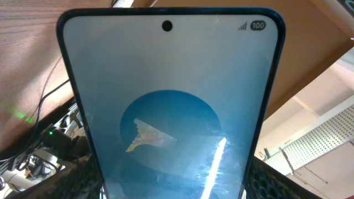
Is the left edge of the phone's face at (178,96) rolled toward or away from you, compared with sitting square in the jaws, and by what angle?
away by 2°
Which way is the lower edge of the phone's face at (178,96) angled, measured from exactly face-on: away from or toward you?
away
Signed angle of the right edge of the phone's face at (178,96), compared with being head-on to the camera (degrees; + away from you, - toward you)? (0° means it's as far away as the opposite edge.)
-2
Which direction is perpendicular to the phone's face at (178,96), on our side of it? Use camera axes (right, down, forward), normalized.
(-0.04, 0.43, -0.90)
